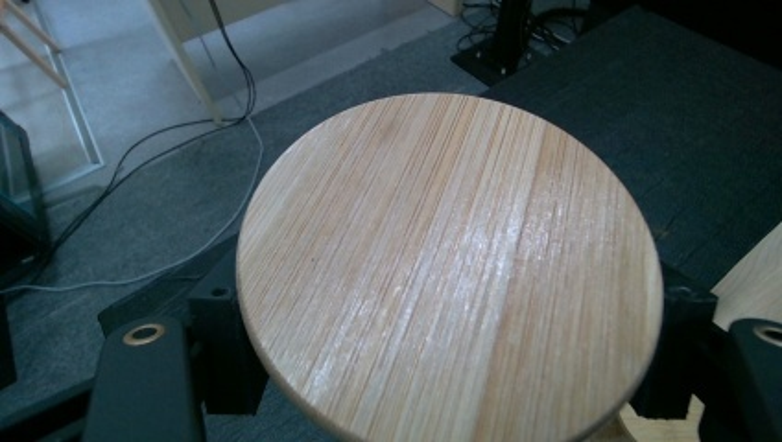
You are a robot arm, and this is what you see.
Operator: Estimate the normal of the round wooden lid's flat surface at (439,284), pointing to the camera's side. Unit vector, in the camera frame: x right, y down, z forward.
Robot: (0.00, -0.56, -0.83)
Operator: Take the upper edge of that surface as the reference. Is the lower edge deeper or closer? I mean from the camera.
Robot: closer
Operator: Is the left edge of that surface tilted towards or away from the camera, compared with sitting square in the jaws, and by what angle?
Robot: 0°
